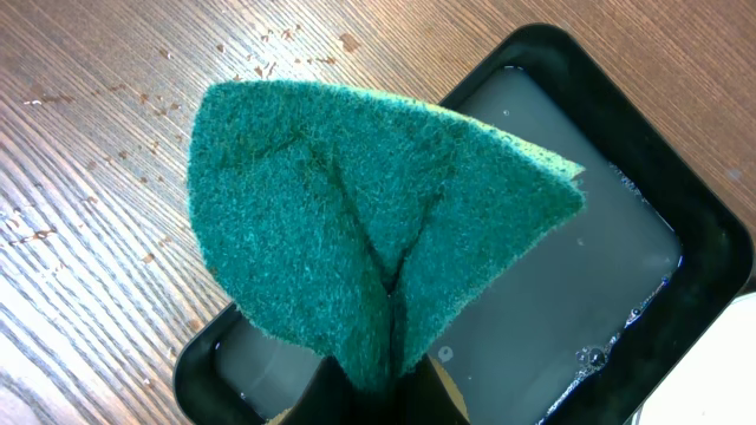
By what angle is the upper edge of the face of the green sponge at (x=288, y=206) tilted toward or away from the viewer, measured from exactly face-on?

toward the viewer by 8°

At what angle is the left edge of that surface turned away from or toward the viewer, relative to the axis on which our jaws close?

away from the viewer by 9°

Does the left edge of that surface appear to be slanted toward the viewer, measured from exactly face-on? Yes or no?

no

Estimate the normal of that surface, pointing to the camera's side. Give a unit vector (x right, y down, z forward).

x=-0.16, y=0.14, z=-0.98

